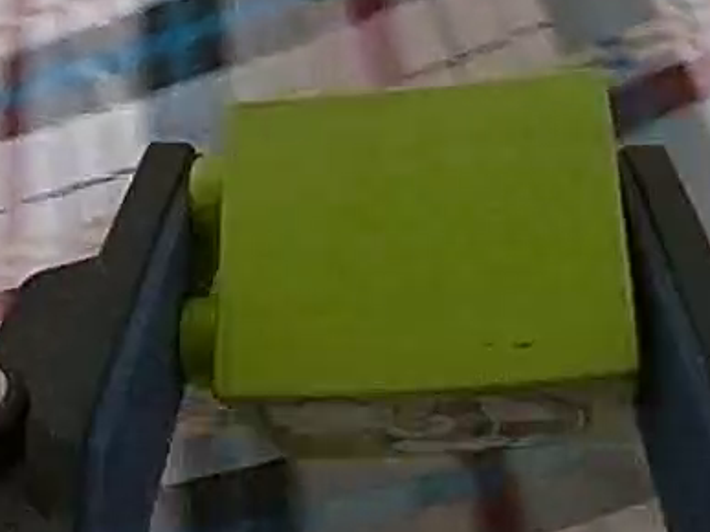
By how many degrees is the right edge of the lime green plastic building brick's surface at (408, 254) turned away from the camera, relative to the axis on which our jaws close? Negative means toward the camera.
-7
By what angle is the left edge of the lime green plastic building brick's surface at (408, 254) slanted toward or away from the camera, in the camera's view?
7° away
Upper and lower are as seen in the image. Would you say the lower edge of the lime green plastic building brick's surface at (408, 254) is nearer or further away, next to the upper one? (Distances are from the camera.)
Nearer
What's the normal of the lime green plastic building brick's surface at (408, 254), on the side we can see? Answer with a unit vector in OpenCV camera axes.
(-0.15, -0.36, -0.92)
